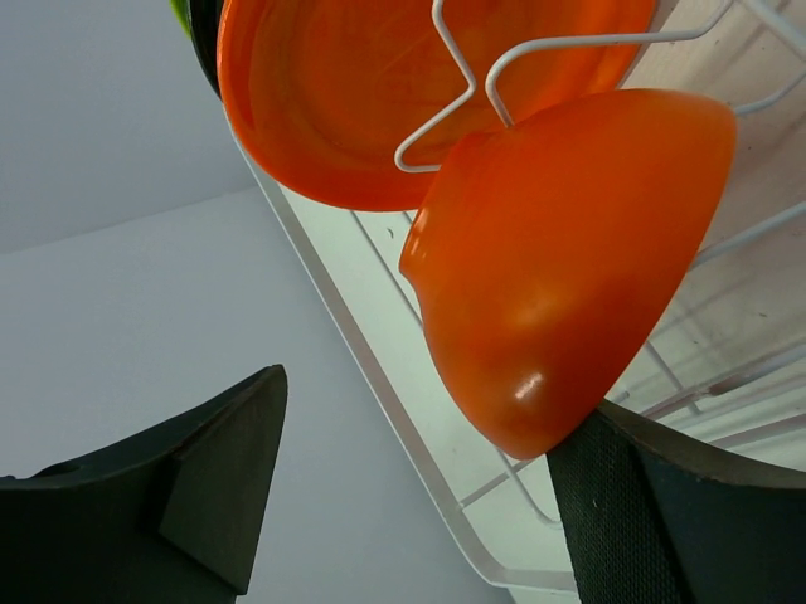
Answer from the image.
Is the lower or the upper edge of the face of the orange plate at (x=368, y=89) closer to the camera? the upper edge
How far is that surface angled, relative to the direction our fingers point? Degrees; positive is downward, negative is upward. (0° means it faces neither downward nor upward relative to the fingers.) 13
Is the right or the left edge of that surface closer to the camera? the left edge
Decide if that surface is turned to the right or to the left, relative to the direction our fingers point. to the right
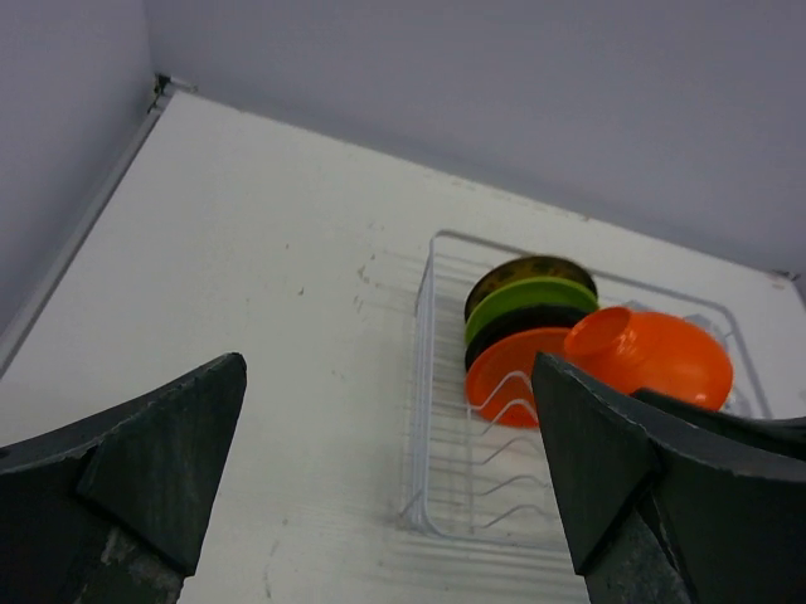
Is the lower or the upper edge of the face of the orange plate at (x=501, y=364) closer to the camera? the upper edge
